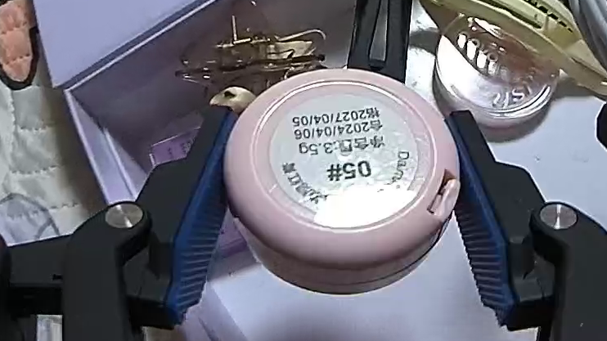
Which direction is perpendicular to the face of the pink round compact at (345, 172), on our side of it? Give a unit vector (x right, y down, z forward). x=0.01, y=-0.46, z=-0.89
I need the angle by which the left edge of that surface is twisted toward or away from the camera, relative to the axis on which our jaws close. 3 degrees toward
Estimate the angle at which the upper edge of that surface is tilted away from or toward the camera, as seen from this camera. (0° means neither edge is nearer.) 28 degrees away
